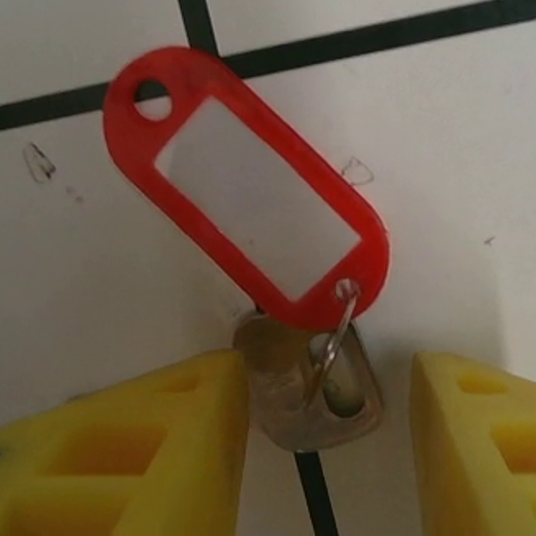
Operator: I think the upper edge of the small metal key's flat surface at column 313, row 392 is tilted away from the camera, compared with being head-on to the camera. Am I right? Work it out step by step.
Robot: Normal (right, down, forward): [-0.20, 0.37, -0.91]
Result: no
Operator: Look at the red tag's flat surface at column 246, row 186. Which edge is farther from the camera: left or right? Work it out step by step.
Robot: Normal (right, down, forward): [-0.20, 0.40, -0.90]
Result: the left edge
